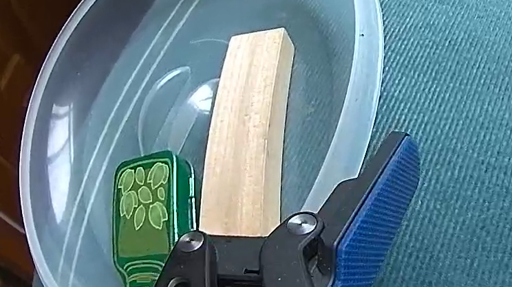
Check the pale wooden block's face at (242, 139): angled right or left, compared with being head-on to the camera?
Left
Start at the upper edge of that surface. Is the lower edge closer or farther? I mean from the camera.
Closer
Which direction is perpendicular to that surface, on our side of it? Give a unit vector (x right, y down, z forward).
(-0.48, -0.42, -0.77)
